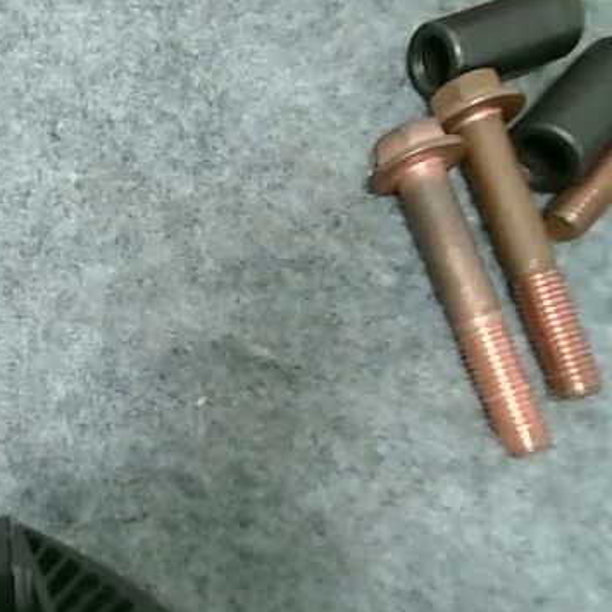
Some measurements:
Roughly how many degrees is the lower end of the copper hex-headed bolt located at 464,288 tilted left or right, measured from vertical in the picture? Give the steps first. Ends: lower 525,454; upper 404,125
Result: Right by 20°.
